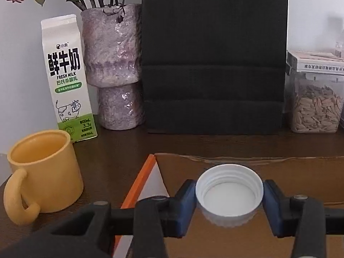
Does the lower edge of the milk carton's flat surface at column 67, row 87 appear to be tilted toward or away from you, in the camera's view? away
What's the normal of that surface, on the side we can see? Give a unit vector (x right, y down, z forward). (0.45, 0.31, -0.83)
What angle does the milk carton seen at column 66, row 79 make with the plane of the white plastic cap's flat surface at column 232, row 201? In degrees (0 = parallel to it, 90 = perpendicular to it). 70°
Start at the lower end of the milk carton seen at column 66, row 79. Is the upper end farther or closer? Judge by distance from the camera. closer
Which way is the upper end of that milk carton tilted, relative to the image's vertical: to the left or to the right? left
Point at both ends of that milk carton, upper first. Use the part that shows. column 57, row 16 and column 82, row 141
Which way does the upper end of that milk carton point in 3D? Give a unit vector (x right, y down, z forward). (-0.14, -0.91, -0.40)
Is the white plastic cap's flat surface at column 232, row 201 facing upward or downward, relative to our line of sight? up
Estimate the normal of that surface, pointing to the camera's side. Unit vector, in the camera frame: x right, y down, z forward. (-0.10, -0.72, -0.68)
